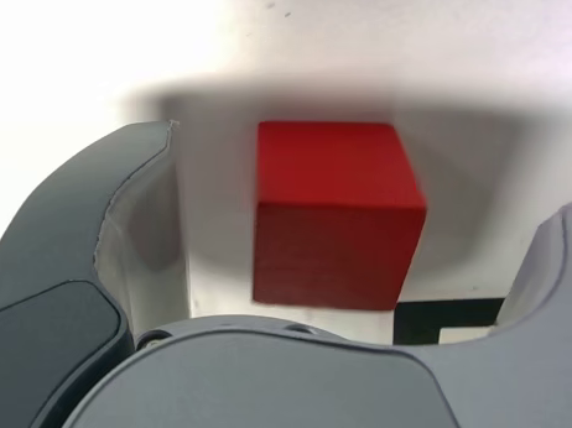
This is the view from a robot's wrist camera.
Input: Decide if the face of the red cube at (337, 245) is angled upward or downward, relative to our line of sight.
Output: downward
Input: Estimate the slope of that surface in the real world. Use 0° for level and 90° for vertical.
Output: 7°
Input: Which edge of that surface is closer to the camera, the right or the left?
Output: the left edge
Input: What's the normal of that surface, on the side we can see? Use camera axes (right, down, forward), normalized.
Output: [0.09, 0.58, -0.81]
